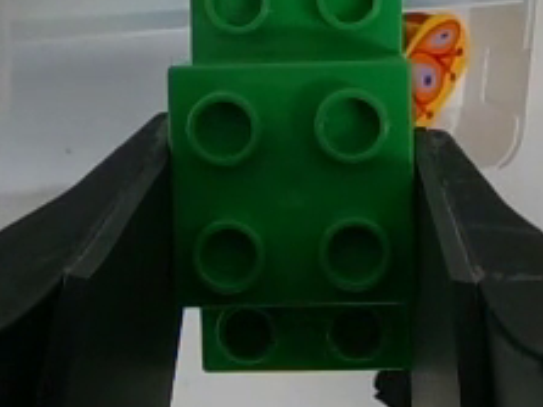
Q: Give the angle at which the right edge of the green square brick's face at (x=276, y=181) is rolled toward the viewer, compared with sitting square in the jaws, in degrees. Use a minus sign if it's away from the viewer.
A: 0
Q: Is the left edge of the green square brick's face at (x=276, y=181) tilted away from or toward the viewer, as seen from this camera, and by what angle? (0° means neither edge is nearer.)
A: away by 3°
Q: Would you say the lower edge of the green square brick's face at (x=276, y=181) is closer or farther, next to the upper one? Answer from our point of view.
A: farther
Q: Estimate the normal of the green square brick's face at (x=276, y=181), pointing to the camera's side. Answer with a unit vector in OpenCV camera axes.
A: x=-0.06, y=0.23, z=-0.97
